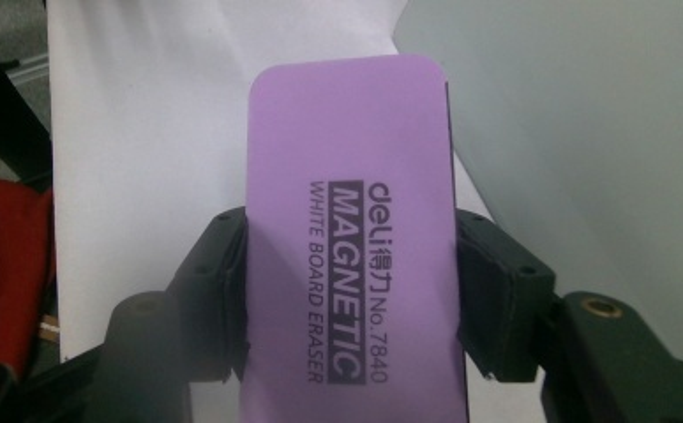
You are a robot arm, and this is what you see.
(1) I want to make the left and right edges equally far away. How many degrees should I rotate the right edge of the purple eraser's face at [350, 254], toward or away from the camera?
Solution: Turn it 5 degrees away from the camera.
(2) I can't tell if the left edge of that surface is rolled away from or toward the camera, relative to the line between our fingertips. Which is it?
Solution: Away.
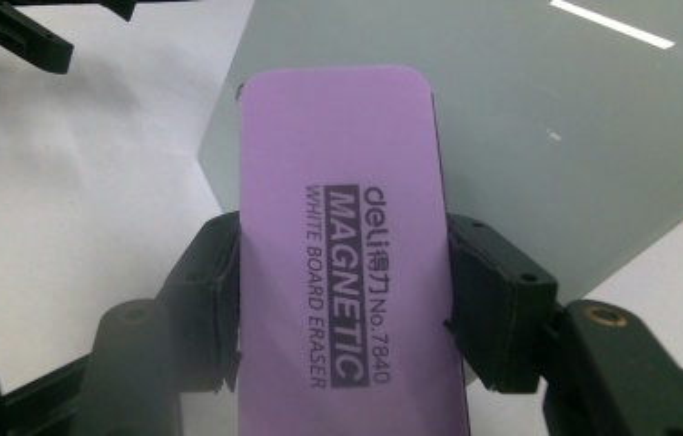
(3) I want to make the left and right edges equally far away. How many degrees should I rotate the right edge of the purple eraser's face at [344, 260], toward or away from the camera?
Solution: Turn it 4 degrees toward the camera.
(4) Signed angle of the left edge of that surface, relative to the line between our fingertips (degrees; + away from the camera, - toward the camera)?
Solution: 2
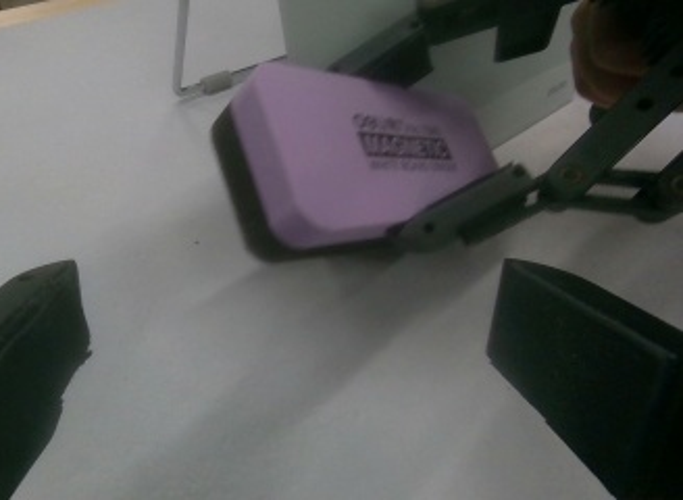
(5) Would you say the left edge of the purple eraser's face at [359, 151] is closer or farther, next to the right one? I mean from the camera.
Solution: Closer.
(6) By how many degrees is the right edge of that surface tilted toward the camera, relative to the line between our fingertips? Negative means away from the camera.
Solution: -31
